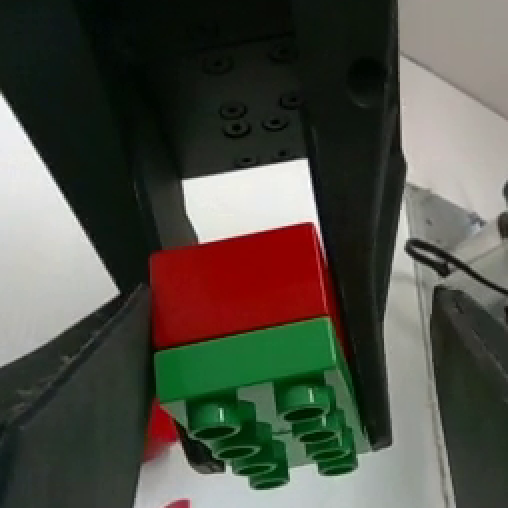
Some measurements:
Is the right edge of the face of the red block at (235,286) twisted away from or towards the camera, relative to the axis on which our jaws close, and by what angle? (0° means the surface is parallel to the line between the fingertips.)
7 degrees towards the camera.
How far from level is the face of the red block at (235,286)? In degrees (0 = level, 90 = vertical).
47 degrees.
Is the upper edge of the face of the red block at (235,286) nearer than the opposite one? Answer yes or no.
No.
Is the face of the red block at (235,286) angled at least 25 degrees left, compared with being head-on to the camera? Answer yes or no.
No.
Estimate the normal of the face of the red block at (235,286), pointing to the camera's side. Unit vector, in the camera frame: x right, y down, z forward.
x=-0.21, y=-0.43, z=-0.88
